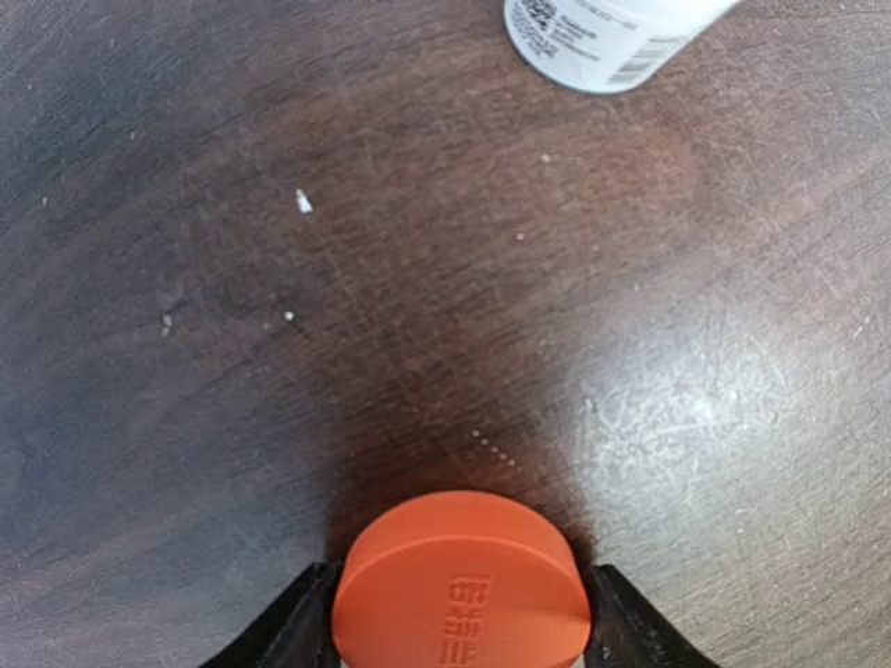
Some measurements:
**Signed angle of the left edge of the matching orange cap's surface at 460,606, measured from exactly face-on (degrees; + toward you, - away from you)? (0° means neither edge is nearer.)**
2

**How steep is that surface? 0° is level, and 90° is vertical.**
7°

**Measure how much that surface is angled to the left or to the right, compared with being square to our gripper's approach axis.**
to the right by 2°

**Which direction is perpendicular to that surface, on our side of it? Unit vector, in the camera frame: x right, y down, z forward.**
[0.00, 0.03, -1.00]

